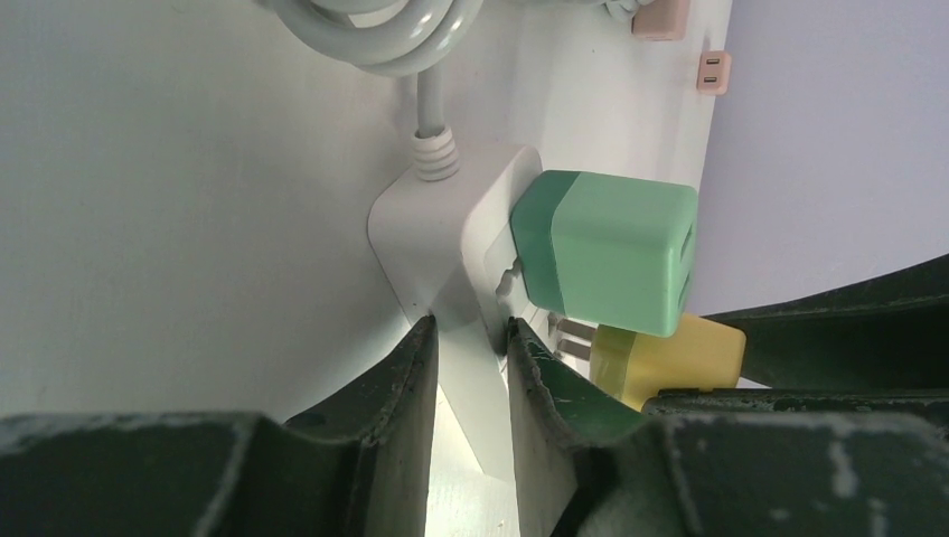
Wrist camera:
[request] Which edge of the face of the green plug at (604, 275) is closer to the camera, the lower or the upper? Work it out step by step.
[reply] Normal (right, down, forward): [-0.46, 0.65, -0.61]
Result: the upper edge
